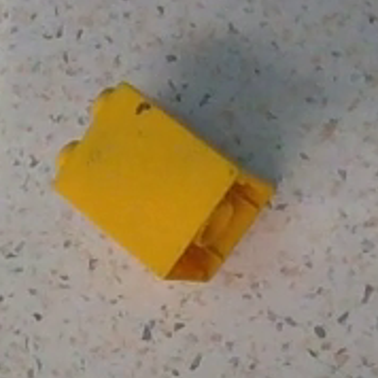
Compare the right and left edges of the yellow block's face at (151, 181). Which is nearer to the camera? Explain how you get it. Normal (right, down, forward): [-0.32, -0.16, -0.93]
Result: The right edge
